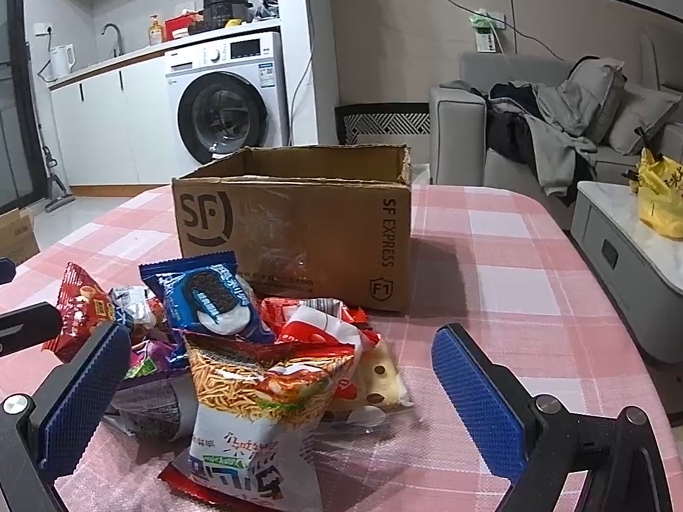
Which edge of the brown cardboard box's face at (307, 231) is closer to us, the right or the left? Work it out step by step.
Normal (right, down, forward): [-0.21, 0.49, -0.84]
Result: the right edge
